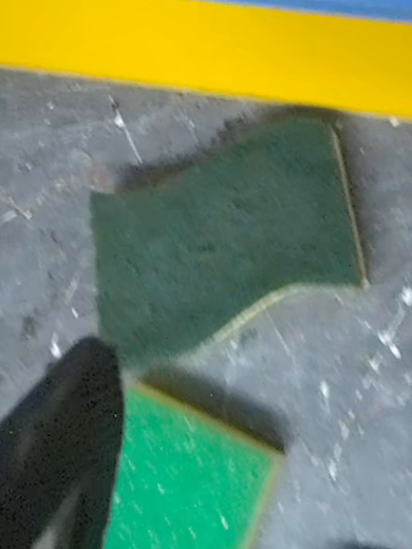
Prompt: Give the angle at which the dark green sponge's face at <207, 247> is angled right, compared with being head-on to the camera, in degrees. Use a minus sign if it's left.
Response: -18

